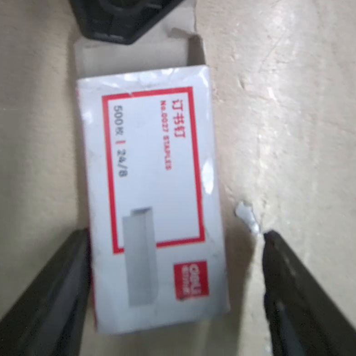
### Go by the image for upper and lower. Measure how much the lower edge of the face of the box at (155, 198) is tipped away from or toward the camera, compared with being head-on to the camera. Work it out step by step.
Normal (right, down, forward): [0.09, 0.28, -0.96]
Result: 20 degrees away

